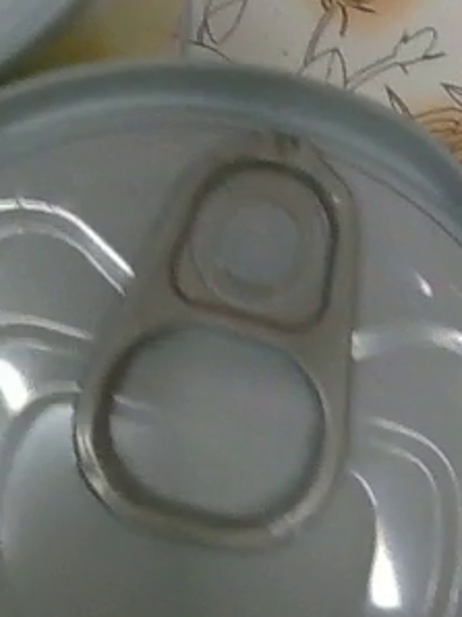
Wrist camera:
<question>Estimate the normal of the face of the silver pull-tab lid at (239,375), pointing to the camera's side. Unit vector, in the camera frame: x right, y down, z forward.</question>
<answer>[0.07, -0.18, -0.98]</answer>
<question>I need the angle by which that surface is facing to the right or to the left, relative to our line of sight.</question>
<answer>to the right by 5 degrees</answer>
